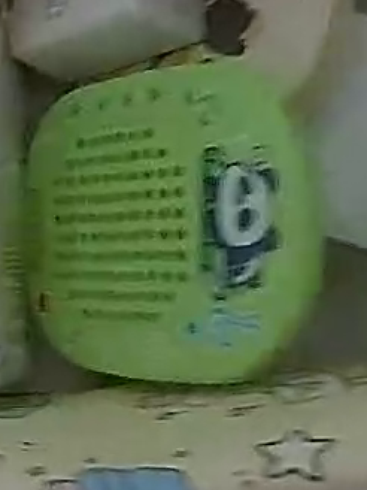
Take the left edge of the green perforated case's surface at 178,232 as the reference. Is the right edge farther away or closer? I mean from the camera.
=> Closer
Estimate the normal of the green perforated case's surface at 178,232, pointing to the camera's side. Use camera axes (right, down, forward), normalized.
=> [-0.66, 0.03, -0.75]
